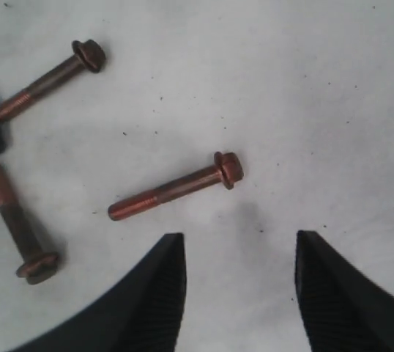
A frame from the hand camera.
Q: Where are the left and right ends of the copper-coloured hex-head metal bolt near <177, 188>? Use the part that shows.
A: <108, 215> and <240, 164>
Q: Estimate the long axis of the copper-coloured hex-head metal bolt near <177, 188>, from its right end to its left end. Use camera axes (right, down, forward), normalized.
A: (-0.90, 0.35, 0.27)
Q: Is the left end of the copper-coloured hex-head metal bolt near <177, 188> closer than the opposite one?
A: no
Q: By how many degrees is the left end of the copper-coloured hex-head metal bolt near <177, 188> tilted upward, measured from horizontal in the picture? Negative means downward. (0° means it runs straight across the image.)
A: -21
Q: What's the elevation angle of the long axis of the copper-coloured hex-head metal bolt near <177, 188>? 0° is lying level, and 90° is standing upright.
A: 3 degrees
